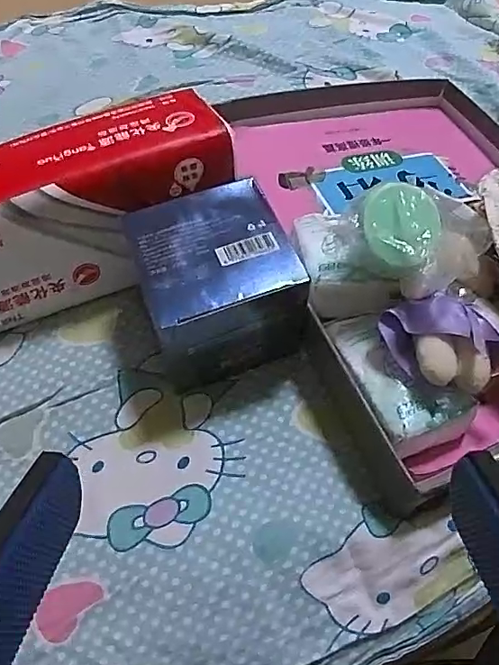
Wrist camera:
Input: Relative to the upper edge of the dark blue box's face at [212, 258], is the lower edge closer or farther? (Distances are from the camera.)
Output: Closer
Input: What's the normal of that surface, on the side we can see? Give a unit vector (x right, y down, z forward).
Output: x=0.01, y=-0.49, z=-0.87
